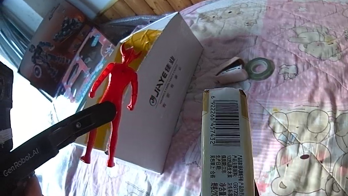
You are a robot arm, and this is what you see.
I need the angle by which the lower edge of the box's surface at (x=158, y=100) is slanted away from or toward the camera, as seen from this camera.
toward the camera by 4°

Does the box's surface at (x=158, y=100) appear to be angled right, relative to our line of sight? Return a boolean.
true

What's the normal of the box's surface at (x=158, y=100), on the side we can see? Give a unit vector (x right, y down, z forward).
(0.75, -0.06, -0.66)

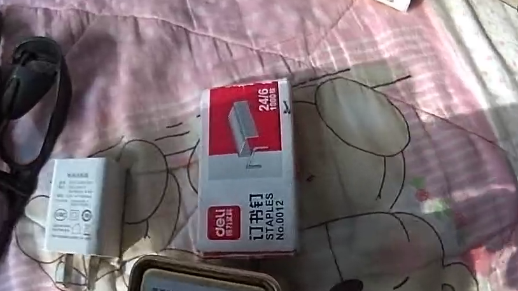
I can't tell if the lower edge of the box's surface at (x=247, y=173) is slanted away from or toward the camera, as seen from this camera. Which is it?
toward the camera

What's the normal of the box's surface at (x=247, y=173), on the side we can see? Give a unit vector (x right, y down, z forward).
(-0.17, -0.32, -0.93)

